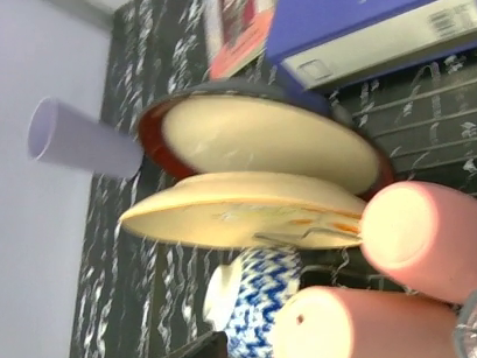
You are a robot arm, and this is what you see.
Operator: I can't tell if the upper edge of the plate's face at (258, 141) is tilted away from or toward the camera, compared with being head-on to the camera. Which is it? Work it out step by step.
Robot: Normal (right, down, forward): [-0.21, 0.89, -0.40]
Result: toward the camera
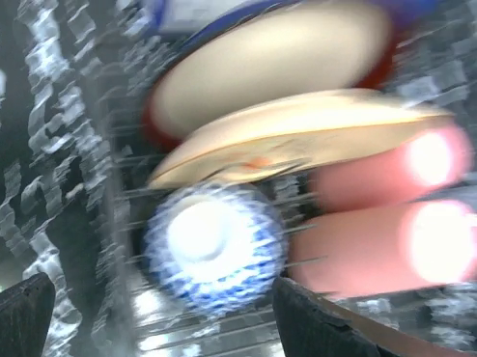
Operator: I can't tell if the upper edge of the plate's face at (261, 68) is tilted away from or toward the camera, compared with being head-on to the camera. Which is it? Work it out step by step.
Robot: Normal (right, down, forward): [0.26, 0.91, -0.33]
Result: toward the camera
